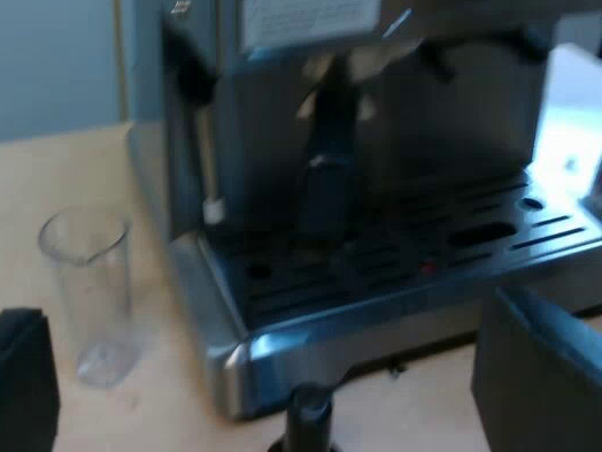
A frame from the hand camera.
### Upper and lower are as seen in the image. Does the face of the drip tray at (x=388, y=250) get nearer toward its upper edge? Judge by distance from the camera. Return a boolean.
False

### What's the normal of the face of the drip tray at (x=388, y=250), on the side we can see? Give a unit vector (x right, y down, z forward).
x=0.04, y=-0.80, z=-0.60

